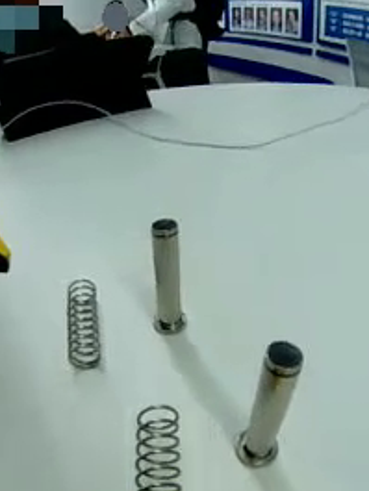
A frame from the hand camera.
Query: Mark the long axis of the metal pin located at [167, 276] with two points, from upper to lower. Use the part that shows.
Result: [164, 219] and [170, 332]
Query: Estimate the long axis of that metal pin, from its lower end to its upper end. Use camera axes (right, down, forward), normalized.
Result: (-0.01, -0.83, -0.56)
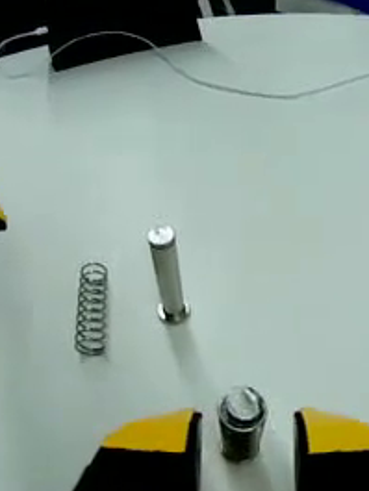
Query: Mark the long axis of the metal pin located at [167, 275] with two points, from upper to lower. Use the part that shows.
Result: [160, 226] and [175, 323]
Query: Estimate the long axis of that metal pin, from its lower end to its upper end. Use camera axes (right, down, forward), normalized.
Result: (-0.06, -0.69, -0.73)
